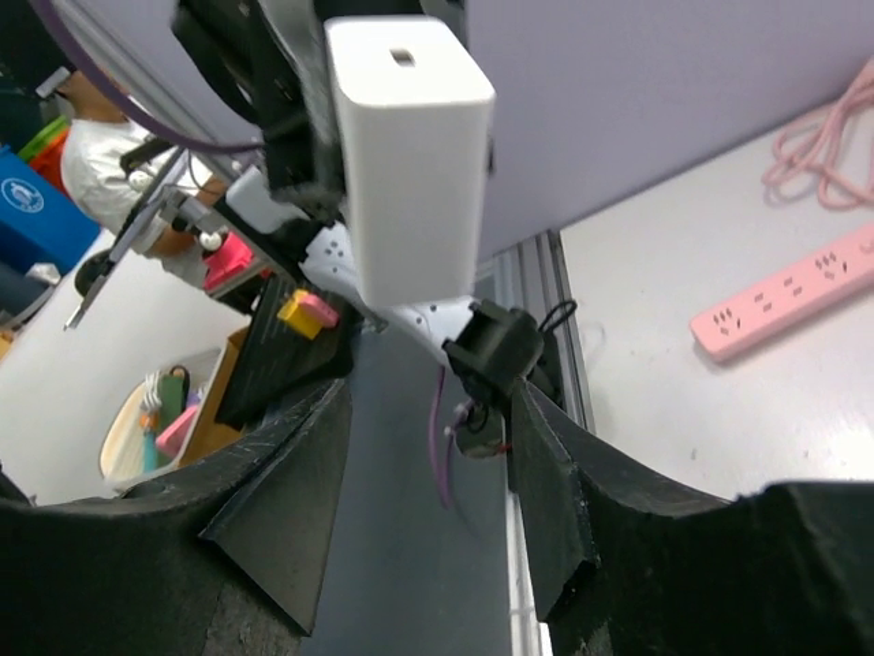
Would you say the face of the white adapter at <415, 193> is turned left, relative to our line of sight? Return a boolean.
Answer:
false
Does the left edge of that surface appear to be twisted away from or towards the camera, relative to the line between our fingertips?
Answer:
towards the camera
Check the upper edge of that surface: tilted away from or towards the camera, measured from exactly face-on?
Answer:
towards the camera
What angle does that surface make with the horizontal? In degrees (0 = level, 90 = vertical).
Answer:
83°
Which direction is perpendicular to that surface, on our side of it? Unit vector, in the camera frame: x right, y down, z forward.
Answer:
x=0.15, y=0.72, z=-0.68
